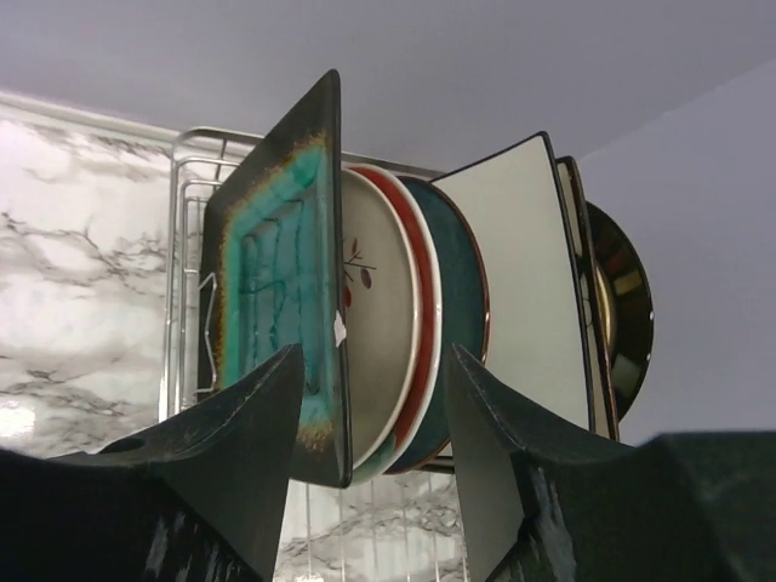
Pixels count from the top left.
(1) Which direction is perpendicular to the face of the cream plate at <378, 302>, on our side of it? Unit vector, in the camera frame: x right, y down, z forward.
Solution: (-0.74, -0.09, -0.67)
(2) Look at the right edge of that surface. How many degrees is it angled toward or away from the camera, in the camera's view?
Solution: 49° toward the camera.
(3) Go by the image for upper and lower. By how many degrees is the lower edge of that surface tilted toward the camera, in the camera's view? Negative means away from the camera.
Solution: 7
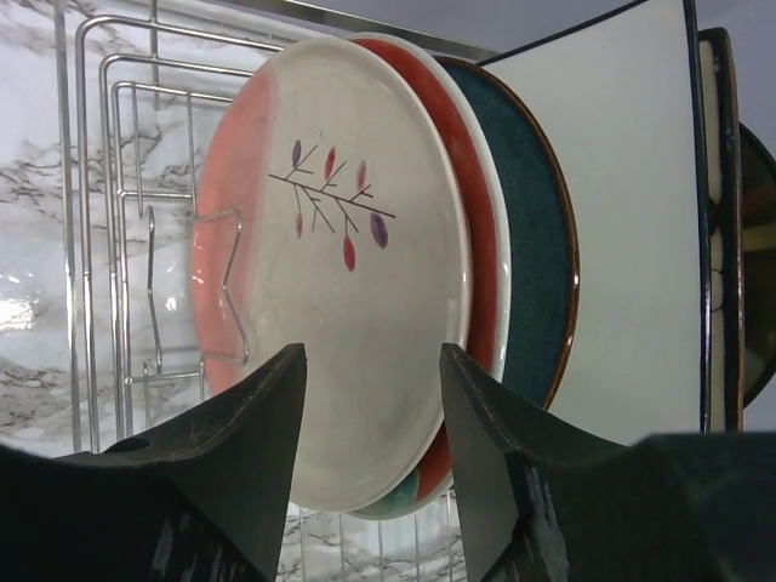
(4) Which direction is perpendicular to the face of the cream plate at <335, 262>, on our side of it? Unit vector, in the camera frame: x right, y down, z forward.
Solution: (-0.71, 0.02, -0.70)
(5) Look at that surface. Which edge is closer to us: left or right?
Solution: The right edge.
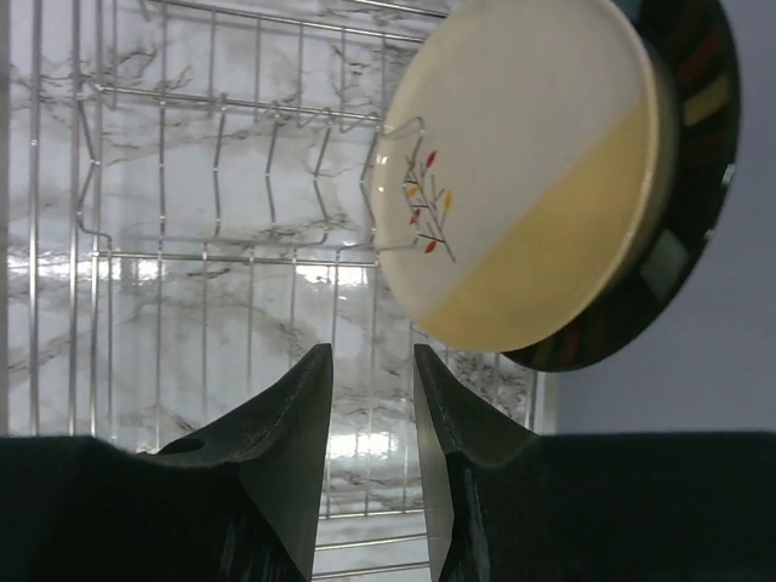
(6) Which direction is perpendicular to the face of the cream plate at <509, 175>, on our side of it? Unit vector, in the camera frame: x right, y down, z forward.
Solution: (-0.80, 0.00, -0.60)
